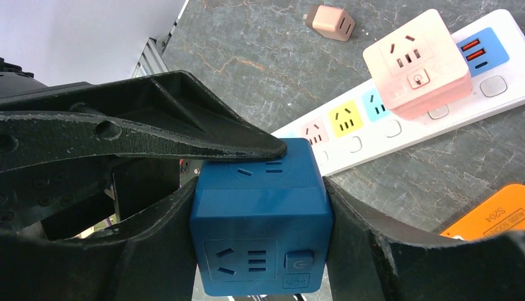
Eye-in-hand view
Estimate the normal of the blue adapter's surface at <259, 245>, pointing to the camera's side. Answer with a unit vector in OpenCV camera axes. x=0.03, y=0.53, z=-0.85
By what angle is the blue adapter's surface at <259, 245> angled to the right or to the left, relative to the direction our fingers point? 2 degrees right
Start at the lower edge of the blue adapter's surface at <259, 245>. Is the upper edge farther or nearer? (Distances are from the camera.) nearer
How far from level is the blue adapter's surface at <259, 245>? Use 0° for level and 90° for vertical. 53 degrees
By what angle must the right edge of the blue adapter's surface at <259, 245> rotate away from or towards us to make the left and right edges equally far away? turn it 2 degrees towards us
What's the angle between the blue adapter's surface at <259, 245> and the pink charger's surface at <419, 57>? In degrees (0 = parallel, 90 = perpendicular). 54 degrees
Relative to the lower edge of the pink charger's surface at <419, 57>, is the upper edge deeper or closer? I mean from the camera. deeper
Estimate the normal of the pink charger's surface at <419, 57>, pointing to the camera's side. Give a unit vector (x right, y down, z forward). x=-0.65, y=-0.07, z=-0.76
